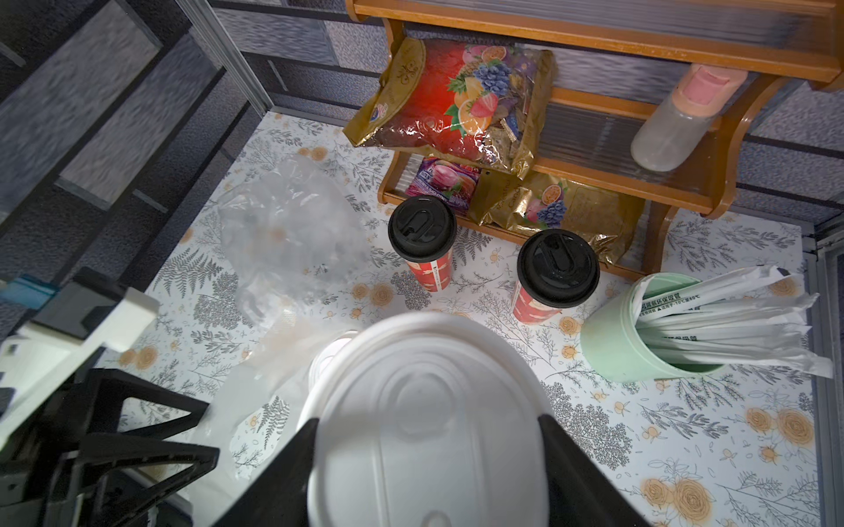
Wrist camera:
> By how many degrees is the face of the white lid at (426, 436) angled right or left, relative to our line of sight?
Left by 2 degrees.
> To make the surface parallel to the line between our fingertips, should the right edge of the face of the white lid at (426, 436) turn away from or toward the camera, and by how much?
Turn it away from the camera by 2 degrees.
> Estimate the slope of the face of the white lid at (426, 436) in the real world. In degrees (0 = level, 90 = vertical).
5 degrees.
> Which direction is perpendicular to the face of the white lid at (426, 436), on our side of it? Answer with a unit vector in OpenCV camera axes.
x=-0.04, y=-0.42, z=-0.91
